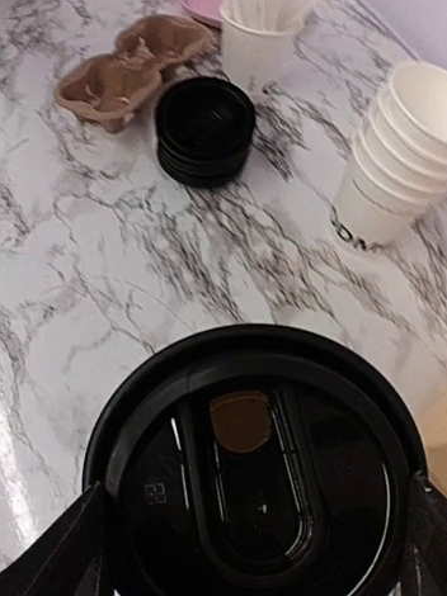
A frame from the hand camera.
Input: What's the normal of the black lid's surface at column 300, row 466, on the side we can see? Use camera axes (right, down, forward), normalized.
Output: (-0.01, -0.36, -0.93)
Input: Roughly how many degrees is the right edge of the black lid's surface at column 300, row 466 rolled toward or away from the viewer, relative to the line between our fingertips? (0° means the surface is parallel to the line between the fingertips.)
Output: 3° away
